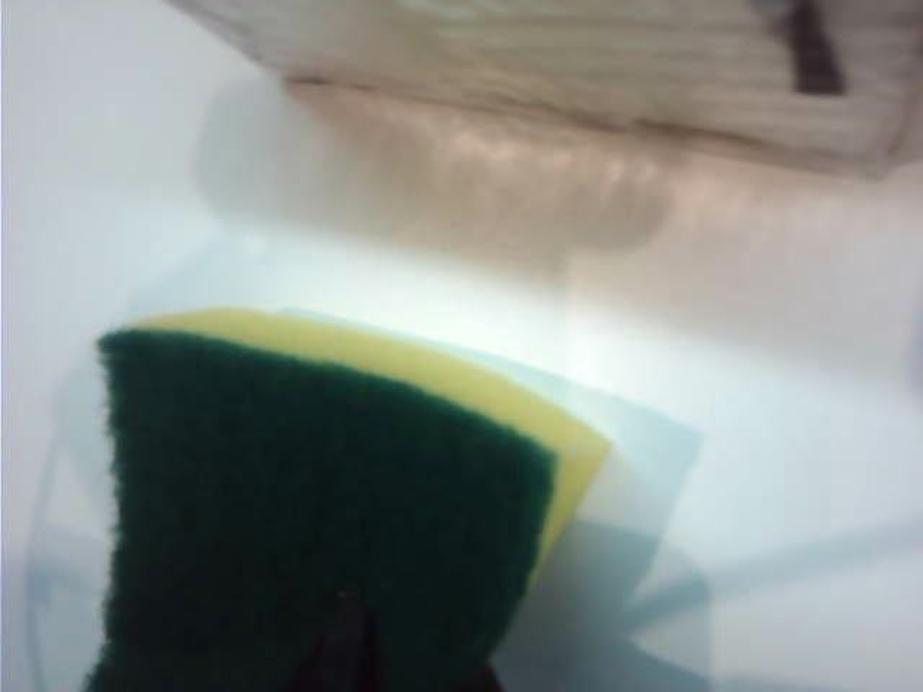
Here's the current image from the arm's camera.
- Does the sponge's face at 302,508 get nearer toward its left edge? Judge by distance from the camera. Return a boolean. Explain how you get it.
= Normal (right, down, forward): [-0.46, 0.02, -0.89]
Result: False
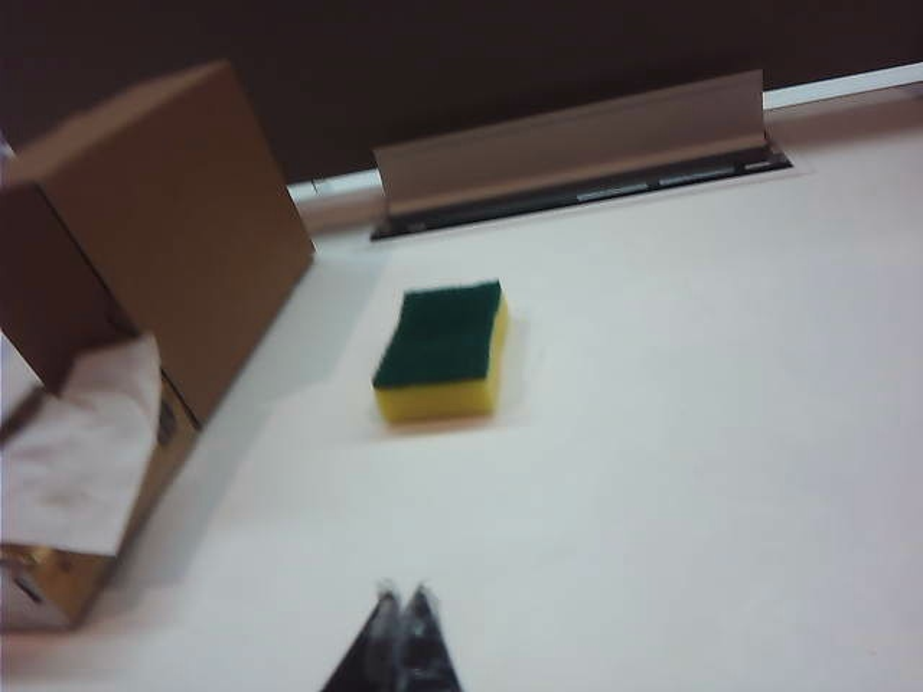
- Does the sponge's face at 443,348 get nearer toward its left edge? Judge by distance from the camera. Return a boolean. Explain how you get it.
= Normal (right, down, forward): [-0.23, -0.80, -0.56]
Result: False
